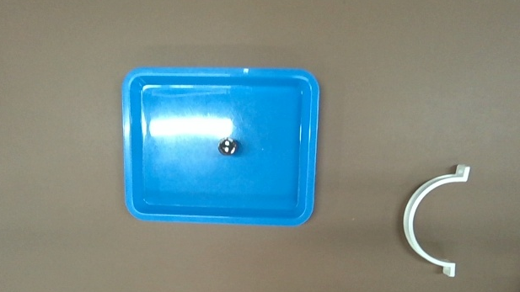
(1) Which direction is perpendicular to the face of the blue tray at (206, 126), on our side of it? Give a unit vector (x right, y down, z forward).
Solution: x=-0.03, y=0.00, z=-1.00
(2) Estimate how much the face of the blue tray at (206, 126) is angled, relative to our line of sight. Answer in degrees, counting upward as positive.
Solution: 3
